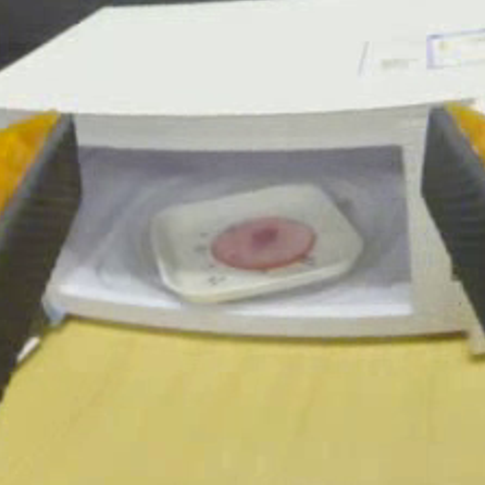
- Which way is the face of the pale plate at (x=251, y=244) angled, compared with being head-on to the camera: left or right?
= Left
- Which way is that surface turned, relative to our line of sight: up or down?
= Up
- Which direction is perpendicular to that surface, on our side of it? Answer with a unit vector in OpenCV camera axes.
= x=-0.10, y=-0.74, z=-0.66
